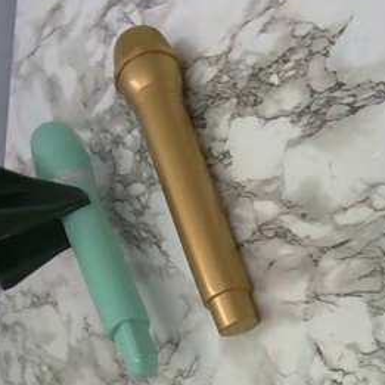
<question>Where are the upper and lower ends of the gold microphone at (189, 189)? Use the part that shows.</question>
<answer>(130, 28) and (241, 332)</answer>
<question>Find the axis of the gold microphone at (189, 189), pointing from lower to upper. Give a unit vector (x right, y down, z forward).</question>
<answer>(-0.30, -0.81, 0.51)</answer>
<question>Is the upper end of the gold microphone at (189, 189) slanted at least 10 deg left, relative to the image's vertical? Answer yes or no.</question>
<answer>yes</answer>
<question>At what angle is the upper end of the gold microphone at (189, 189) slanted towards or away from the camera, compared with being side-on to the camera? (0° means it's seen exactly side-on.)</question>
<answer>33 deg away</answer>
